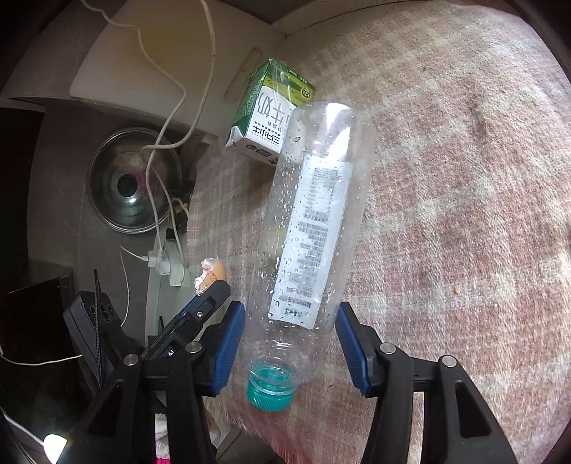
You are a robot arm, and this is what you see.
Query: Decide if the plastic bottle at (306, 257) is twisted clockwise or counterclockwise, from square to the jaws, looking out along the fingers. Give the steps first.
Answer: Ends: upper (340, 103); lower (265, 410)
Axis, lower to upper (right, down, forward): [0.23, -0.97, 0.00]
Fingers: [0.01, -0.19, 0.98]
Result: Clockwise
